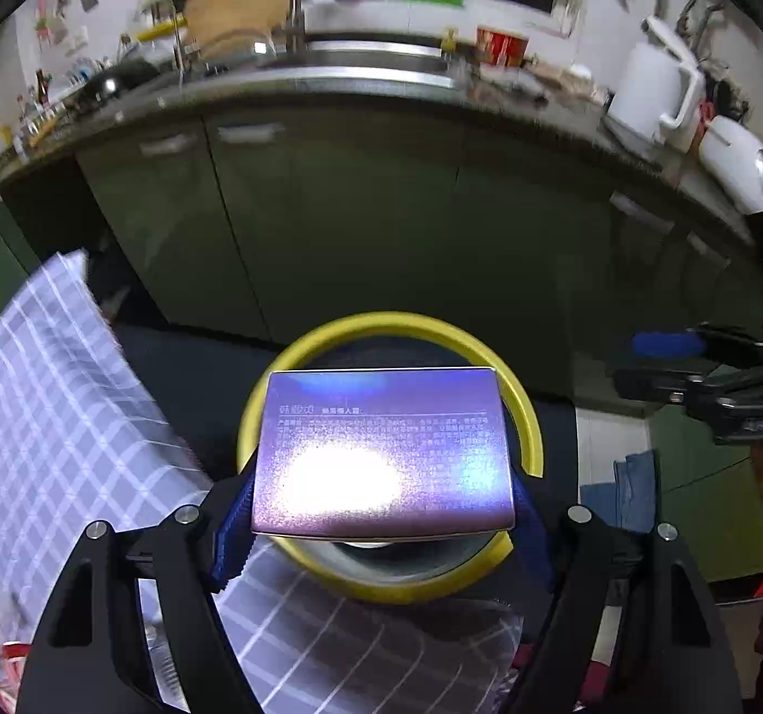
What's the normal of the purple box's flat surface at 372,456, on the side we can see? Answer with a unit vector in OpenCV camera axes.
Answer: [-0.05, -0.54, -0.84]
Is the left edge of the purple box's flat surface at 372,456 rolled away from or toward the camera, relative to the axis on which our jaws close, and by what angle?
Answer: 4° away.
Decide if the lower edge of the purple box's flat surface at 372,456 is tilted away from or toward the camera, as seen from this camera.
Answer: Toward.
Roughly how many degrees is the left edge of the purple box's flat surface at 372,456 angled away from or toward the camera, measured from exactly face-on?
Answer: 5° away.
